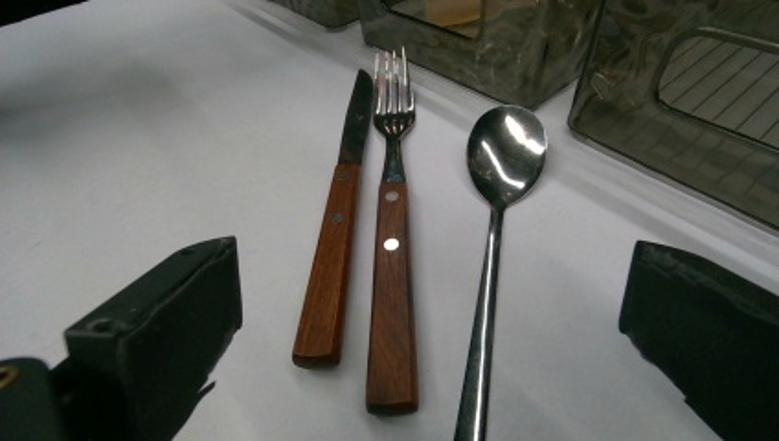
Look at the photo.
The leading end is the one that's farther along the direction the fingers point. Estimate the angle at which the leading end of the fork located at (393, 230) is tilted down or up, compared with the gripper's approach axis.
Up by 29°.
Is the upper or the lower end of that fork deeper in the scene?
The upper end.
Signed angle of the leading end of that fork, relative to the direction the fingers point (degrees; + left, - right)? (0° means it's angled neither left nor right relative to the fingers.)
-2
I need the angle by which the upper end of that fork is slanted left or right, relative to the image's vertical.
Right by 1°.
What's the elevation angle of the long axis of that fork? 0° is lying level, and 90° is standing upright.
3°.
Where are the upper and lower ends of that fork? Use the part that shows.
(397, 50) and (389, 414)
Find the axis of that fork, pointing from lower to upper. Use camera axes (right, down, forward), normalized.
x=0.02, y=-0.72, z=0.69
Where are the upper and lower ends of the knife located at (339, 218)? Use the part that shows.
(365, 71) and (314, 368)
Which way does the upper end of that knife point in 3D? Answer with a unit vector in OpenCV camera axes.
x=0.04, y=-0.72, z=0.69
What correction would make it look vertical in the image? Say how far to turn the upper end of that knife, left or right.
Turn it left by 10°.
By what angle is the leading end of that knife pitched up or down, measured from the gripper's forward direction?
Up by 28°.
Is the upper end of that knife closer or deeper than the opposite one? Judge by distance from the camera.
Deeper.
